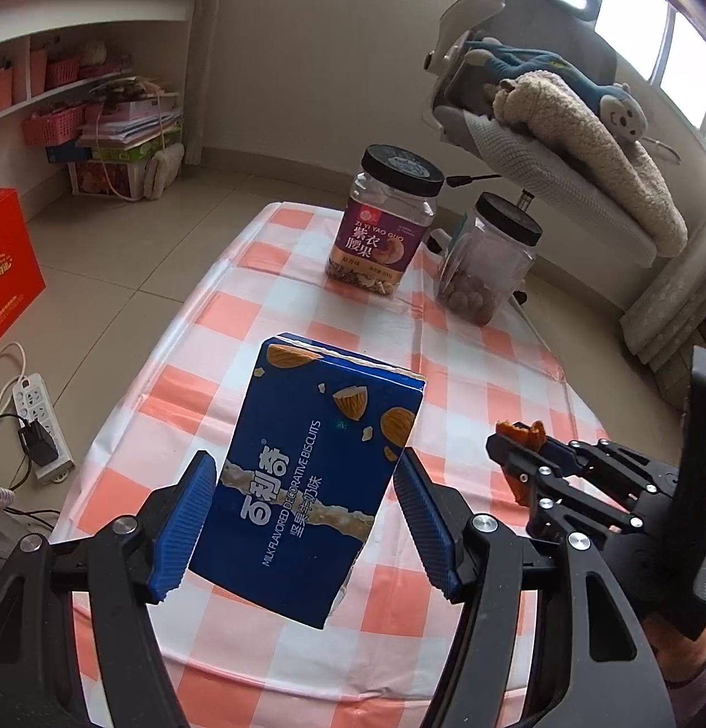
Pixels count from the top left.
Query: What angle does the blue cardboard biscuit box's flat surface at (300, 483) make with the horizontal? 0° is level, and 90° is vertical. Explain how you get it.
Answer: Normal (right, down, forward): x=-0.05, y=-0.12, z=-0.99
Up: x=0.29, y=-0.59, z=-0.75
Result: 37 degrees.
